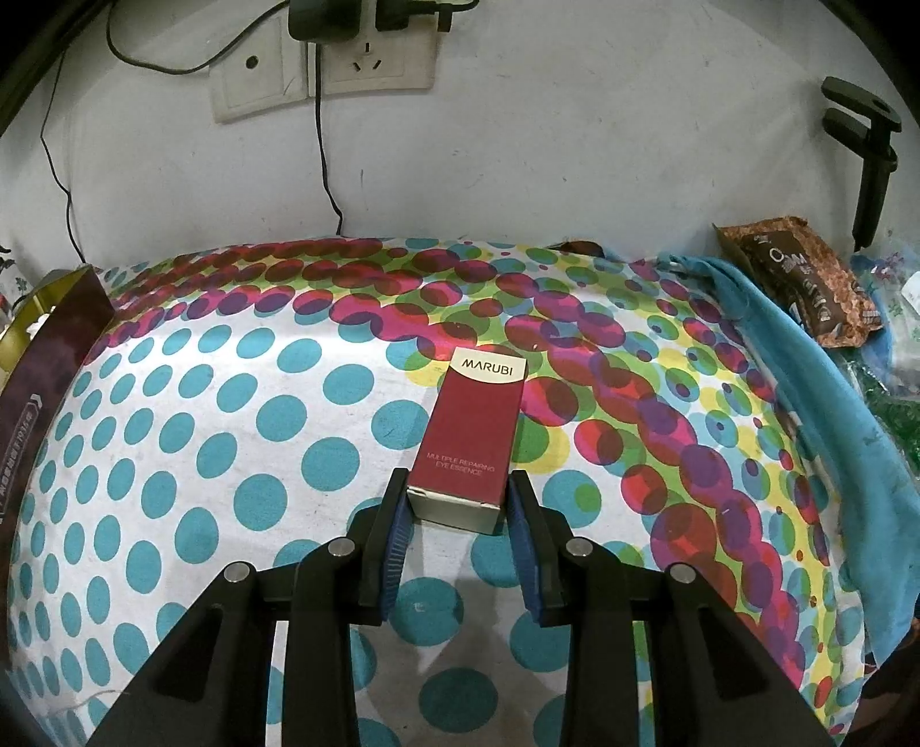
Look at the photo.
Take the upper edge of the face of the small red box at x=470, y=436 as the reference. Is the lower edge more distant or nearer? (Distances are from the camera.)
nearer
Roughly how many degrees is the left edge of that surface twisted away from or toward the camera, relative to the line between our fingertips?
1 degree away from the camera
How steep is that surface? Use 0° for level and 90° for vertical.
4 degrees
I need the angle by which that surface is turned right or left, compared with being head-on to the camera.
1 degree right
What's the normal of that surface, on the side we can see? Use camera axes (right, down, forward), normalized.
[0.00, -0.63, -0.78]
